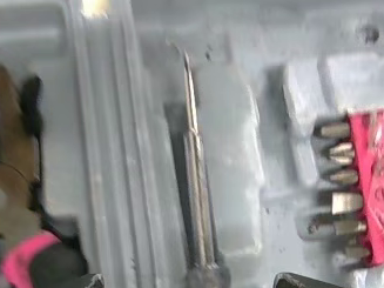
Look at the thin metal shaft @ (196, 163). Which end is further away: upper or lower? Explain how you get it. Ends: upper (186, 51); lower (205, 266)
Axis, lower to upper (right, down, forward): x=-0.09, y=-0.90, z=0.43
Result: Upper
